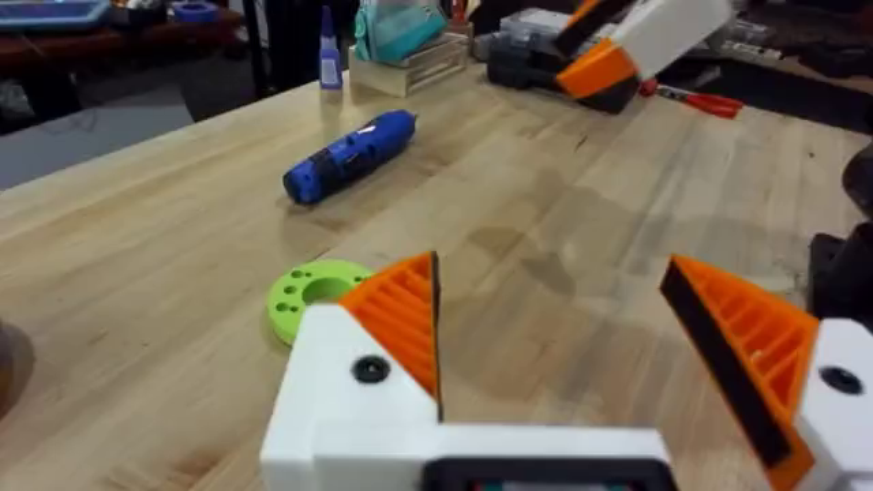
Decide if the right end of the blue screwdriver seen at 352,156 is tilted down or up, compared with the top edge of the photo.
Up.
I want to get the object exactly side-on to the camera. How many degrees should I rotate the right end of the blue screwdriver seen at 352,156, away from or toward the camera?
Turn it toward the camera by 42°.
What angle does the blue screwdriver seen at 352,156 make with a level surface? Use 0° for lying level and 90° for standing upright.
3°.
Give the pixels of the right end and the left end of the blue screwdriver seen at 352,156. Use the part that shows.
415,117 and 289,195
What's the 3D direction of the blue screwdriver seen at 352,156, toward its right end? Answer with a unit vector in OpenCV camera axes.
[0.53, -0.52, 0.67]
